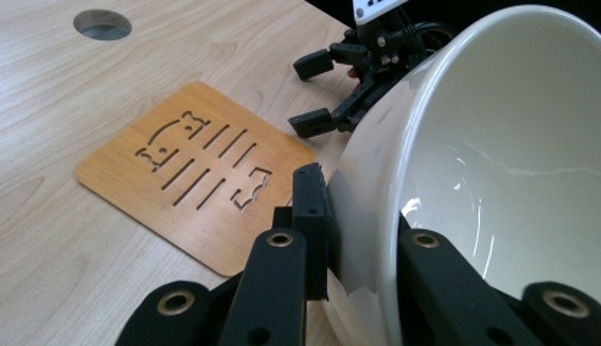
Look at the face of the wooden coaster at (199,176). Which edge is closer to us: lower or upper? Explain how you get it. Normal (right, down, forward): x=0.30, y=-0.54, z=-0.79
Result: Lower
